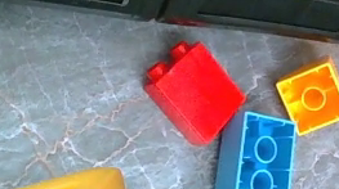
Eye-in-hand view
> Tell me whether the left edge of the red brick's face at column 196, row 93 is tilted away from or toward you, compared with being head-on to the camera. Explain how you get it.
Normal (right, down, forward): [0.39, -0.10, -0.91]
Result: Toward me
